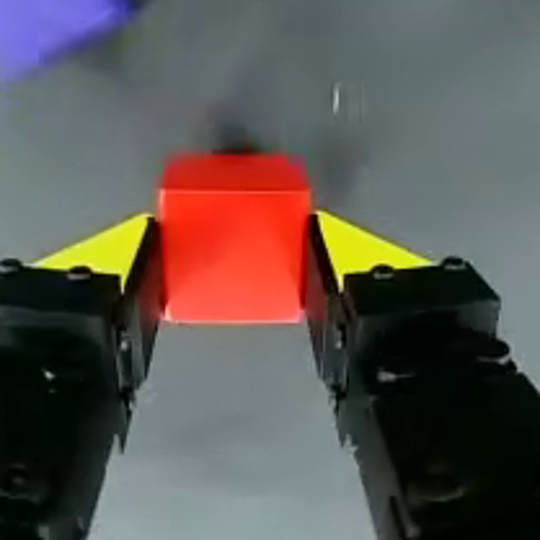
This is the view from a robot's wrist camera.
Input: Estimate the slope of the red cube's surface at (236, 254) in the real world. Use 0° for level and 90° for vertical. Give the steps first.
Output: Normal (right, down, forward): x=0.06, y=0.46, z=-0.89
Up: x=0.07, y=0.47, z=-0.88
Result: 1°
